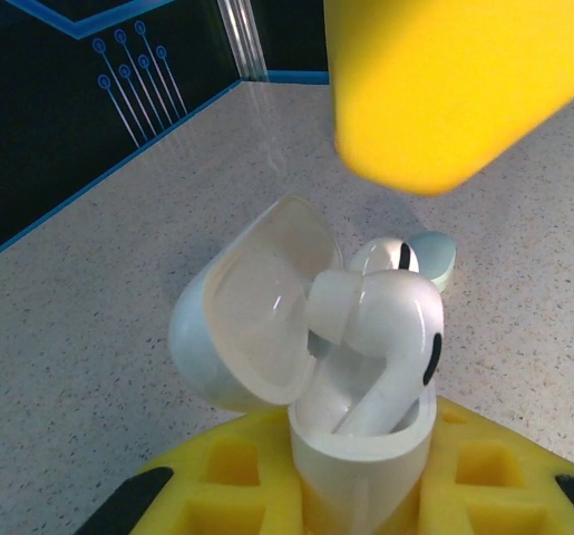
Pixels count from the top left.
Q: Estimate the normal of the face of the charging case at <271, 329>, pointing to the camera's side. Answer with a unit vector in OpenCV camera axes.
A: [0.72, -0.53, -0.44]
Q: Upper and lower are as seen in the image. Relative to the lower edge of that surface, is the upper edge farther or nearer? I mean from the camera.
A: farther
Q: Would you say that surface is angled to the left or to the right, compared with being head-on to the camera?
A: right
